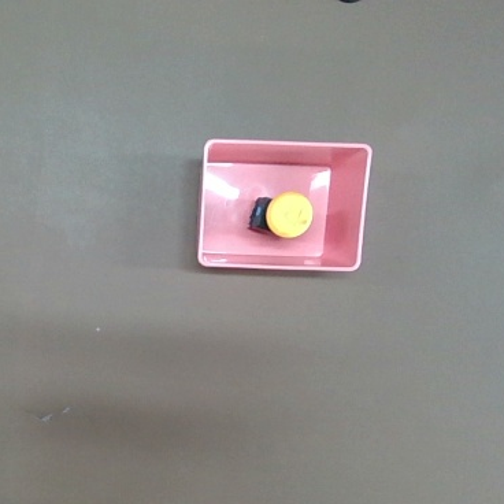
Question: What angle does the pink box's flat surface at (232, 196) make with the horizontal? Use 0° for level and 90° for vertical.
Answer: 1°.

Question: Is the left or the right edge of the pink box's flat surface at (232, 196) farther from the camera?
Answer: The right edge.

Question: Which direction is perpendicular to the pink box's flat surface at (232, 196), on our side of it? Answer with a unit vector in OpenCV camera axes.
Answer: (0.22, 0.03, -0.97)

